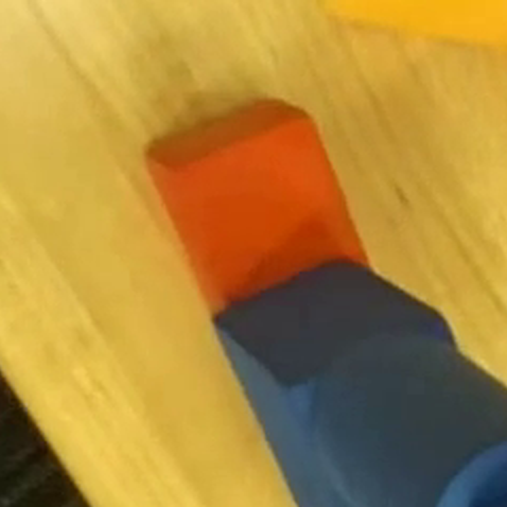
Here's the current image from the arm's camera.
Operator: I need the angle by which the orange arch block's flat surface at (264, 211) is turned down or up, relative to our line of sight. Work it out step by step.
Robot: Normal (right, down, forward): x=0.22, y=0.16, z=-0.96
Result: 8° down.
